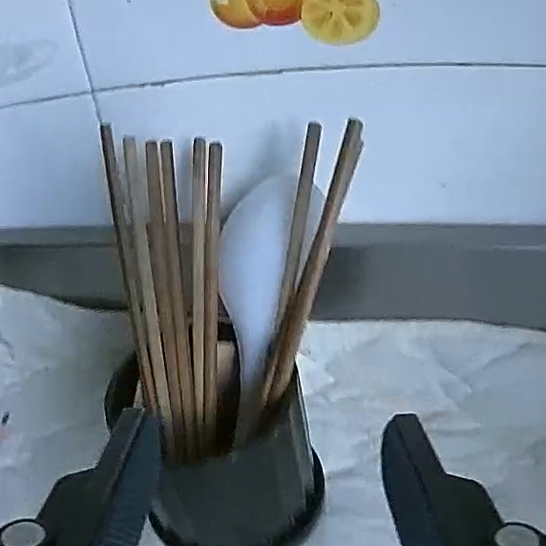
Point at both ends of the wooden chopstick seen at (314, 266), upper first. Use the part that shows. (359, 119) and (268, 412)
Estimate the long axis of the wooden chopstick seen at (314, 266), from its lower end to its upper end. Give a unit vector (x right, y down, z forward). x=0.29, y=-0.94, z=-0.16
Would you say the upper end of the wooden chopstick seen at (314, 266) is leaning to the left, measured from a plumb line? no
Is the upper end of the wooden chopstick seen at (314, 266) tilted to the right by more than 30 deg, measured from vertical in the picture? no
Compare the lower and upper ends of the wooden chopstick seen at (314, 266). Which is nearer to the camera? upper
